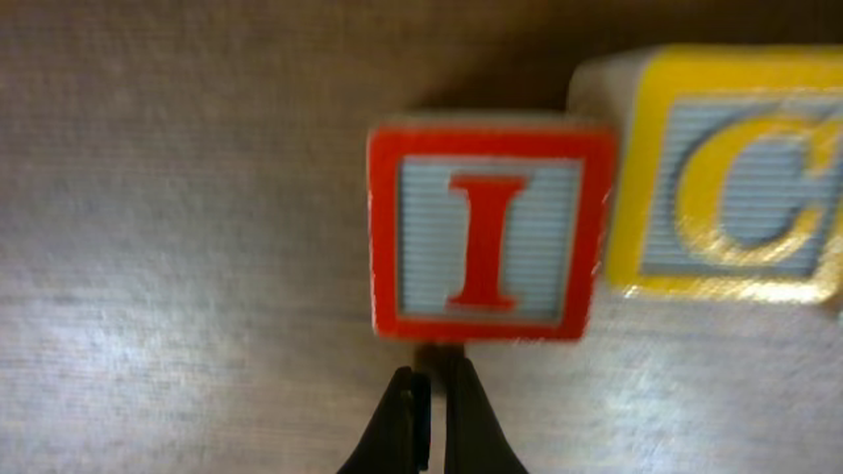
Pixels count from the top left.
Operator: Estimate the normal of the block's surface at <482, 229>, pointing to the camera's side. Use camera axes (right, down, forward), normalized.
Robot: [-0.08, 0.34, -0.94]
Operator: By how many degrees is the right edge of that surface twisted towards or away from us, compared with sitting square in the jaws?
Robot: towards by 5°
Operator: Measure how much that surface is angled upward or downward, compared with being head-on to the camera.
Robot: down by 19°
